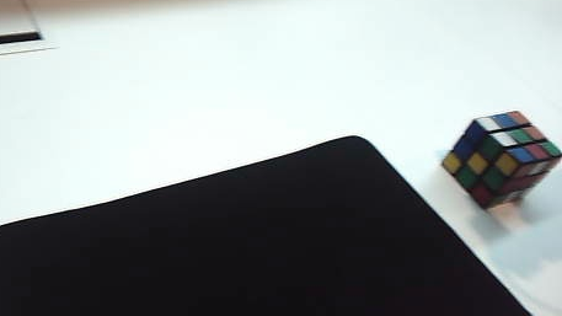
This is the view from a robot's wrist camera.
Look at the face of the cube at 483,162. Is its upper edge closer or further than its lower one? Closer.
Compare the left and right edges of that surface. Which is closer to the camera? Right.
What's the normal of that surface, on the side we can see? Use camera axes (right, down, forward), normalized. x=-0.80, y=0.17, z=-0.57
